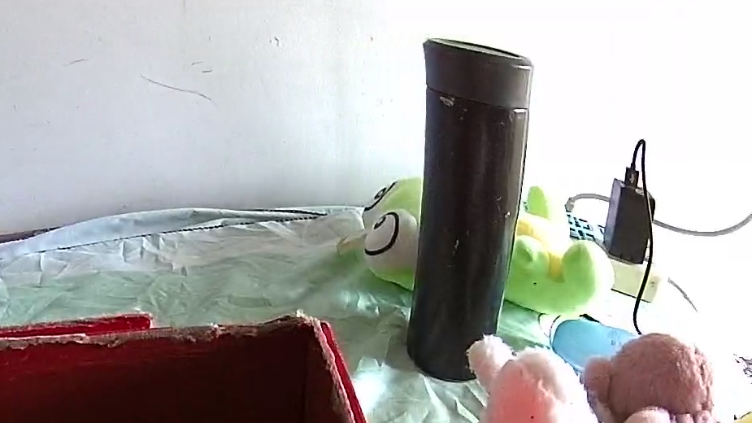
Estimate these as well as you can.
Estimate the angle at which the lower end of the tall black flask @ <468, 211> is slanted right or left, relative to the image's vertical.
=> left by 7°
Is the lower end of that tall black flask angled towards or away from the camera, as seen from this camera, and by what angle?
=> away by 21°
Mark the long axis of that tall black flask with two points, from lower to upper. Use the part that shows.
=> <439, 379> and <479, 44>
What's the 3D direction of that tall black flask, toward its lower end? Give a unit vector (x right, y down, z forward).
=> x=-0.09, y=0.93, z=0.36
